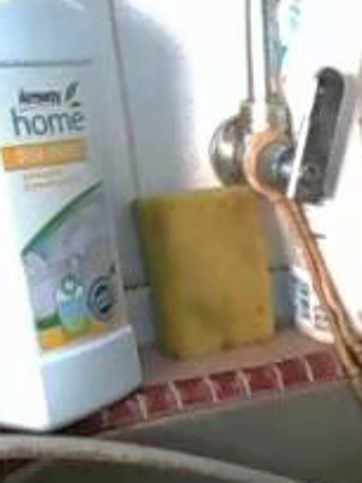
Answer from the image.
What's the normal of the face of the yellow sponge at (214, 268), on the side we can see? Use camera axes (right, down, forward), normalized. [0.38, 0.11, -0.92]
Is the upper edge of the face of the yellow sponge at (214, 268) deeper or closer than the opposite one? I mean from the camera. Closer.
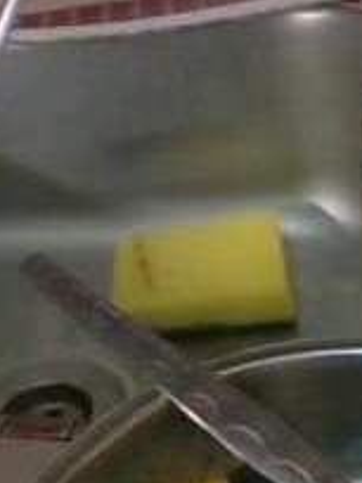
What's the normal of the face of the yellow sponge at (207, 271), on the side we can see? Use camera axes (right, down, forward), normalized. [-0.18, -0.75, -0.64]
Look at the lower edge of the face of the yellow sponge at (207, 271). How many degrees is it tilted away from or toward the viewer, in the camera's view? Toward by 48 deg.
